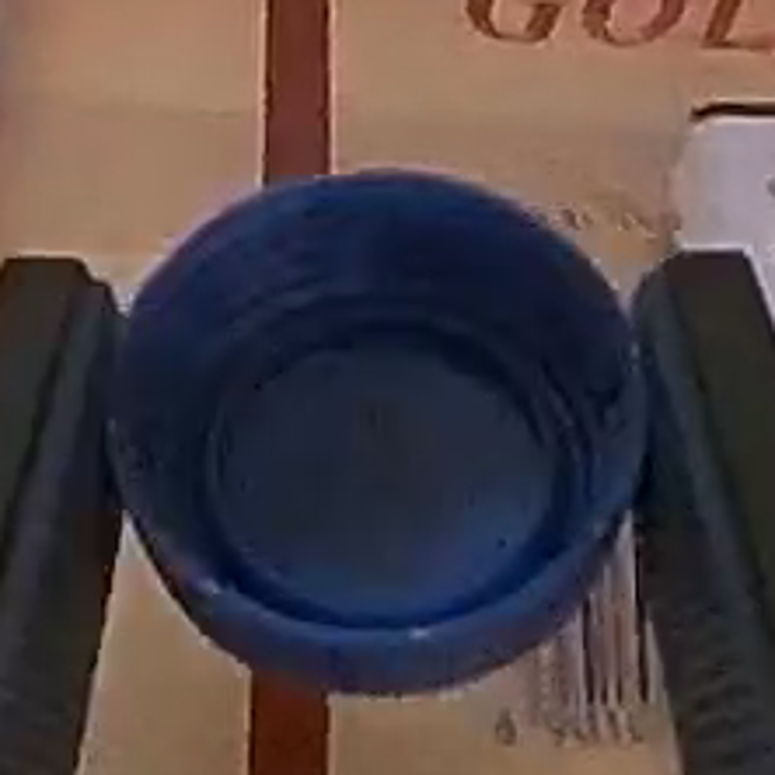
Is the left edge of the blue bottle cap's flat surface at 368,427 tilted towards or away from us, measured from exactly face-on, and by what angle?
0°
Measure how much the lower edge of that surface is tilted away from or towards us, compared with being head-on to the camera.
towards by 3°
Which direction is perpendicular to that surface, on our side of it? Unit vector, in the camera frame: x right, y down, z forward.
x=0.00, y=-0.08, z=-1.00
